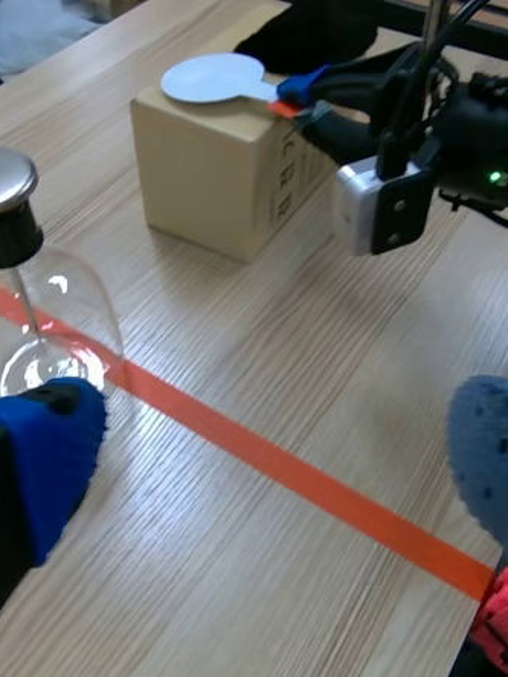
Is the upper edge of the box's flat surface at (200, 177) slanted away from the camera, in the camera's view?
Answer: no
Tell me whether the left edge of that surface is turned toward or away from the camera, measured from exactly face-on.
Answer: away from the camera
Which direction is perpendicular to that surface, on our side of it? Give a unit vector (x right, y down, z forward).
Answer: (-0.48, 0.64, -0.59)
